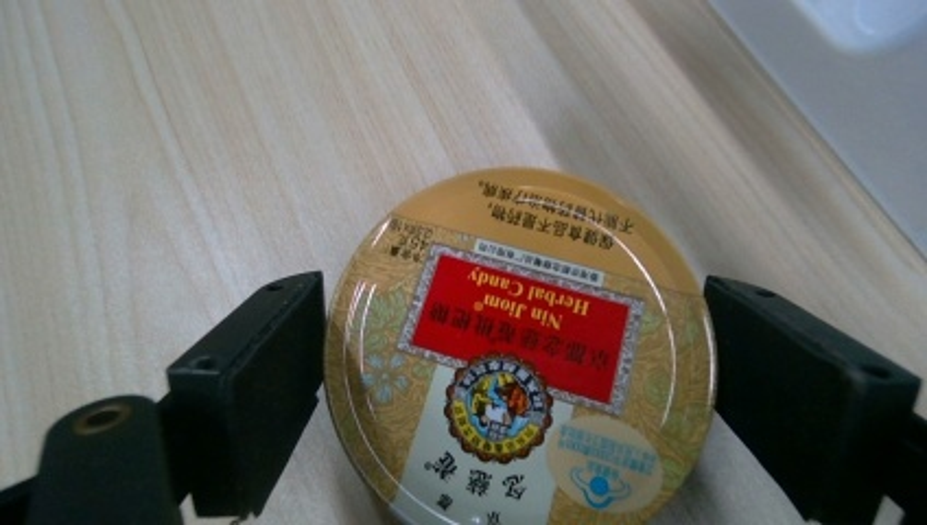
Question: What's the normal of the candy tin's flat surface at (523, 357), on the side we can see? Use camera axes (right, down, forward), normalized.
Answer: [-0.03, -0.30, -0.95]

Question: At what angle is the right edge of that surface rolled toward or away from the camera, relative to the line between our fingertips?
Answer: toward by 2 degrees

